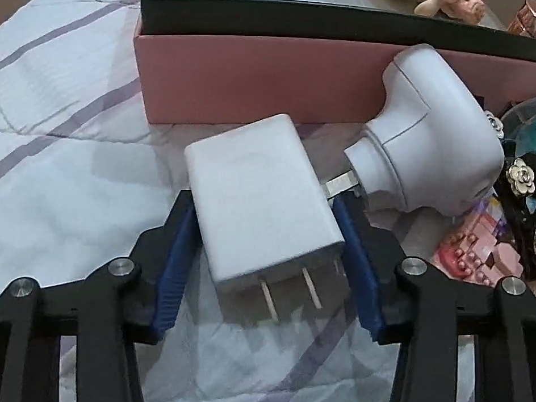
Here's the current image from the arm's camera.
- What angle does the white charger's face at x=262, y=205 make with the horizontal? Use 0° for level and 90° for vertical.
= 14°
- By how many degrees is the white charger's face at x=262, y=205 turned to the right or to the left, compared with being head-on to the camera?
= To the left by 5°
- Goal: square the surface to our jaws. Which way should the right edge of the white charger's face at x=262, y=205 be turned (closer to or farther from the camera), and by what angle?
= Turn it farther from the camera by 5°
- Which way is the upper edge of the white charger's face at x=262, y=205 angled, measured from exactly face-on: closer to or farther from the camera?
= Farther from the camera
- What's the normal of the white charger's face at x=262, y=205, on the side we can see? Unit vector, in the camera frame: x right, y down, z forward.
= x=-0.07, y=-0.38, z=-0.92
